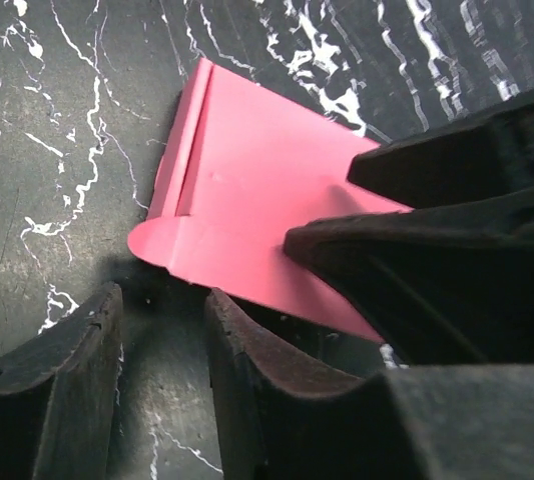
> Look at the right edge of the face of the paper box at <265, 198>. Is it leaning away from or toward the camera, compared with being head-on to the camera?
Away.
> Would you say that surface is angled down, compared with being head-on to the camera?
No.
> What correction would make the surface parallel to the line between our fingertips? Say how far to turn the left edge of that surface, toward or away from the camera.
Turn it away from the camera by 24°.
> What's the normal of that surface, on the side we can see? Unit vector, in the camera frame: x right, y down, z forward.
x=0.59, y=-0.33, z=-0.74
